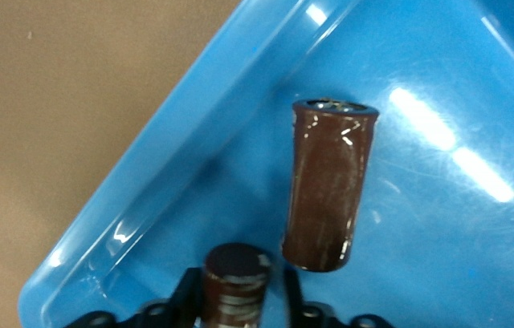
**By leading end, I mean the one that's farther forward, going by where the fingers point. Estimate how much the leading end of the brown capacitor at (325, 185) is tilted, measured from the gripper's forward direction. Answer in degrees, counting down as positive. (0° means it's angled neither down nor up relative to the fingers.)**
73

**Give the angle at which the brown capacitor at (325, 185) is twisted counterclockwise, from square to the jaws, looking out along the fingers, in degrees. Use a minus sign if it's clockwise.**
-5

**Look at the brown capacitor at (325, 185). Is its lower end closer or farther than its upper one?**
farther

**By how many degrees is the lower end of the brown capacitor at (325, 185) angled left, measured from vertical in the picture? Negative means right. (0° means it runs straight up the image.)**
9

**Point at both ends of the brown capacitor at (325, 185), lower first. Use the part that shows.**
(311, 270) and (339, 100)

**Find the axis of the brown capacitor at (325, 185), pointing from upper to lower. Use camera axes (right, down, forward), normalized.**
x=-0.07, y=0.94, z=0.33

